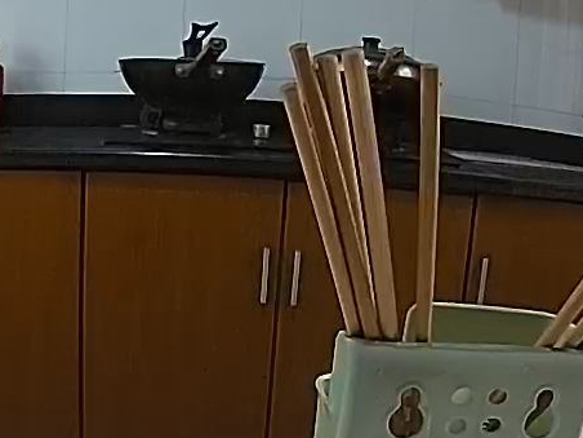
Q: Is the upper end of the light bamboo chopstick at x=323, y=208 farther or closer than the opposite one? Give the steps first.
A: Ends: upper x=289, y=82; lower x=355, y=335
Axis, lower to upper (right, down, forward): [-0.24, -0.86, -0.46]
Result: closer
